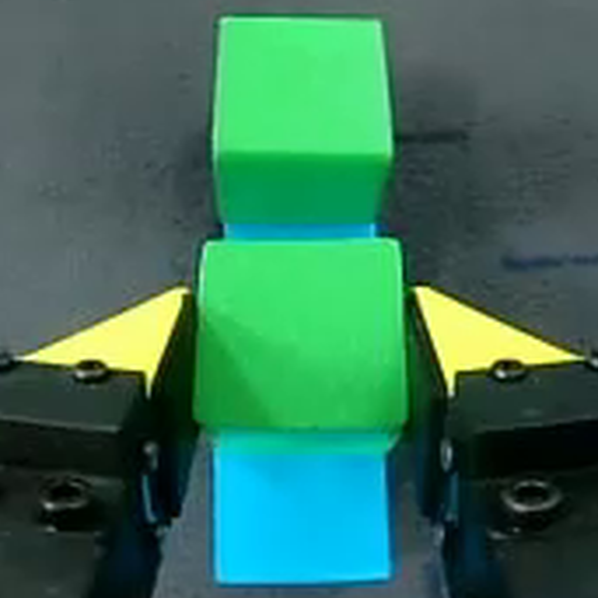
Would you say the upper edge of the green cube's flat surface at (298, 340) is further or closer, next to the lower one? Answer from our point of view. further
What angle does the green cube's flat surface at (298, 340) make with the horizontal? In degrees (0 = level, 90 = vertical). 4°
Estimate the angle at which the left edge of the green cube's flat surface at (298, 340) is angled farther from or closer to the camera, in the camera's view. 2° farther from the camera
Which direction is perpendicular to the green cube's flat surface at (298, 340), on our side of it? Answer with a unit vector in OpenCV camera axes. [-0.03, -0.33, -0.94]
